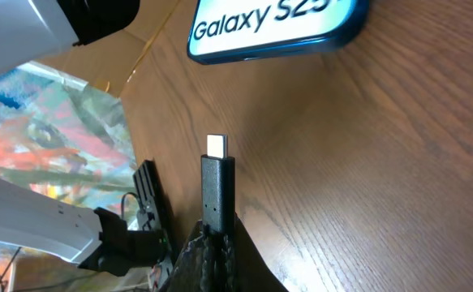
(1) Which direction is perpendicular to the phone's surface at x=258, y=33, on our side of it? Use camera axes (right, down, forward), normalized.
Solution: x=-0.63, y=-0.19, z=-0.75
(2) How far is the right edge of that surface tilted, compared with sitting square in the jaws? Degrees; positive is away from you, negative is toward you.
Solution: -44
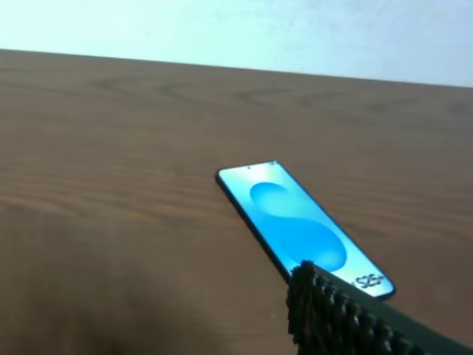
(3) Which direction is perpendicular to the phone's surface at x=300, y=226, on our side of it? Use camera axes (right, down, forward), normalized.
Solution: x=0.23, y=-0.75, z=-0.62
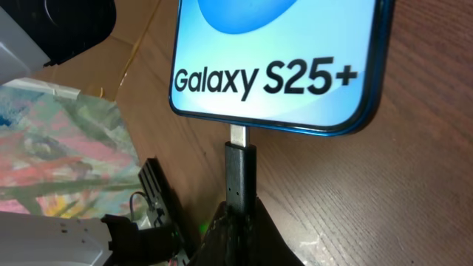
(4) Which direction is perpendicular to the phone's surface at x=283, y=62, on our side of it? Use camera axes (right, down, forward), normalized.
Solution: x=-0.61, y=-0.07, z=-0.79
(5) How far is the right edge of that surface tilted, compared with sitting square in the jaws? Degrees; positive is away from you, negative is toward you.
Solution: -38
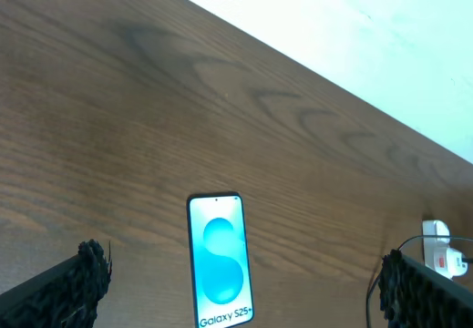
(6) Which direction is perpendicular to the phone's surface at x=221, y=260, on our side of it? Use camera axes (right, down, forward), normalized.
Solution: x=0.46, y=-0.22, z=-0.86
